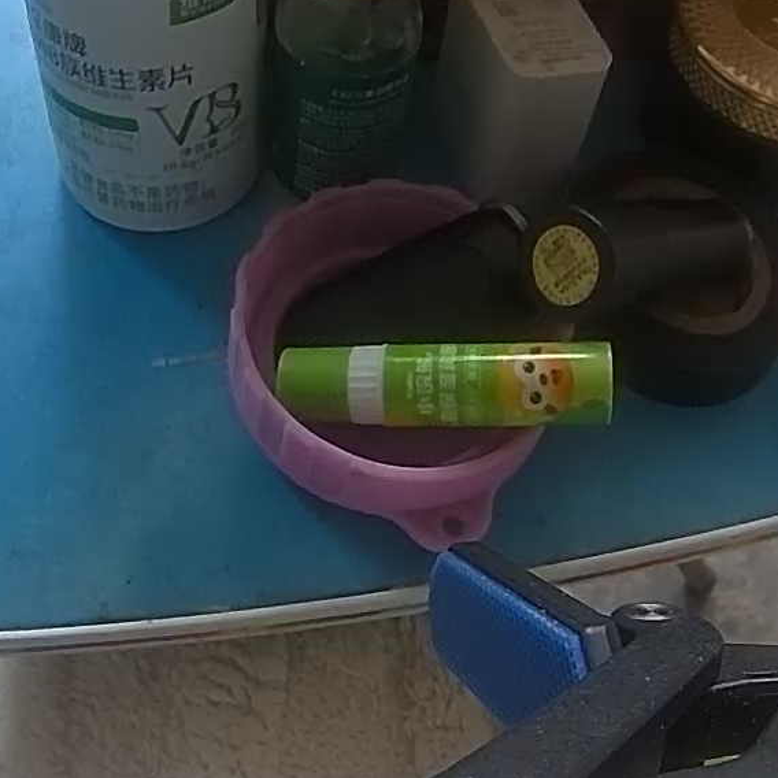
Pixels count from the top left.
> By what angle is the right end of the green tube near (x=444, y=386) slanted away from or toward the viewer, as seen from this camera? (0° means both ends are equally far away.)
Toward the viewer by 10 degrees
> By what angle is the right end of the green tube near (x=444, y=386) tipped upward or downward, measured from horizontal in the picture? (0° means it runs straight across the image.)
Upward by 1 degree
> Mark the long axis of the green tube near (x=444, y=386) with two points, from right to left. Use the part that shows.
(x=612, y=382) and (x=274, y=388)
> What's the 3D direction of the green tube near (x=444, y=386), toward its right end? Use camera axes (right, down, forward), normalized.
x=0.98, y=-0.01, z=-0.22
